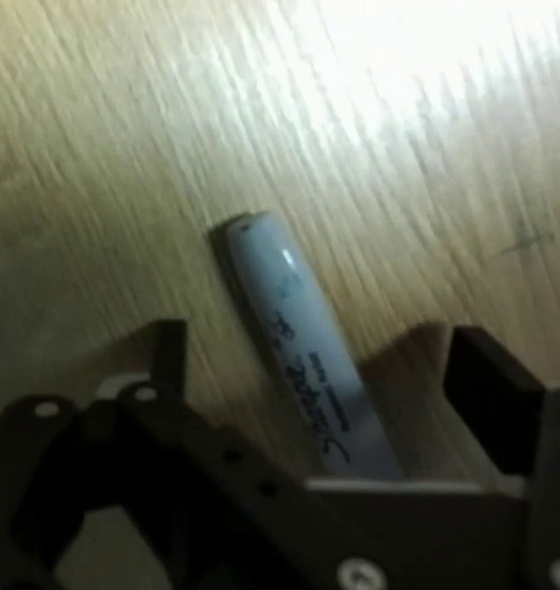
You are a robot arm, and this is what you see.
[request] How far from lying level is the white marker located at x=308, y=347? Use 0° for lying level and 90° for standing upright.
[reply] 0 deg
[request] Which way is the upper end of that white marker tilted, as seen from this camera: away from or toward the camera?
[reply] toward the camera
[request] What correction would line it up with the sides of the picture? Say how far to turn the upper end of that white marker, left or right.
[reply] turn it 25 deg right
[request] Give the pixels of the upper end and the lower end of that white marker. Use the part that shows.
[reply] x=245, y=215 and x=375, y=489
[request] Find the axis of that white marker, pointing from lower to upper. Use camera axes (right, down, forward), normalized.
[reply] (-0.41, -0.87, -0.28)
